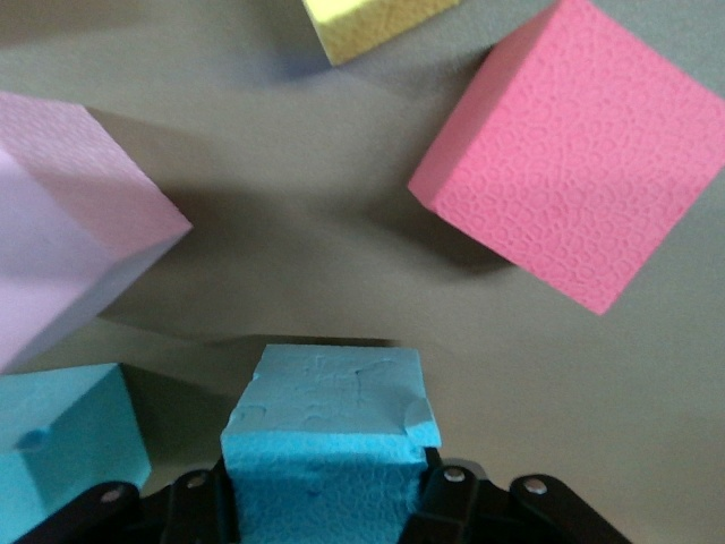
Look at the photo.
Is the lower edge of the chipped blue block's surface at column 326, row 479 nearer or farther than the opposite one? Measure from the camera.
Farther.
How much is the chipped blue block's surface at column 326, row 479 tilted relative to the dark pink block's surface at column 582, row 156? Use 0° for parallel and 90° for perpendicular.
3°.
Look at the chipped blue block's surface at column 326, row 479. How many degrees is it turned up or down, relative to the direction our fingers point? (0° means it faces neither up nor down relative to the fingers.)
6° down.
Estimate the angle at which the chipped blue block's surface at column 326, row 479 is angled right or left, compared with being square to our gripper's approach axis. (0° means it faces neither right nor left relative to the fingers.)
0°.
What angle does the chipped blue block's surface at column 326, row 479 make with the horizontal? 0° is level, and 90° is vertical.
4°.
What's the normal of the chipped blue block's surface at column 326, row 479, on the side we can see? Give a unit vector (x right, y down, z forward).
x=0.00, y=0.22, z=-0.98
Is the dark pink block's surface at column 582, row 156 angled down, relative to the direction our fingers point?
Yep.
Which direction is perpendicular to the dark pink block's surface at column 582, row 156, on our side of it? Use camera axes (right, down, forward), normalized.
x=0.00, y=0.27, z=-0.96
